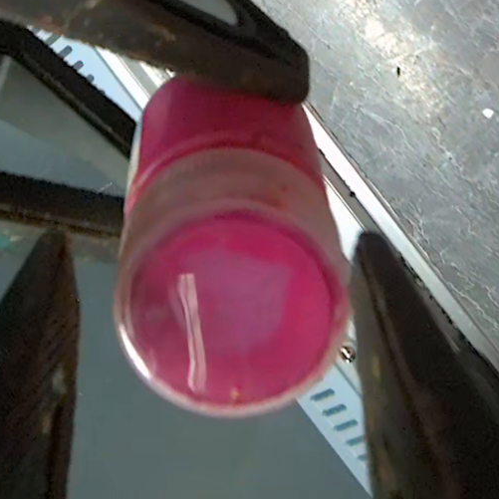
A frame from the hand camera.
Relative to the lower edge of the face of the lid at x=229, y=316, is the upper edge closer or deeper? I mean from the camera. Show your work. Normal (right, down, forward): x=0.00, y=0.63, z=-0.78
Result: closer
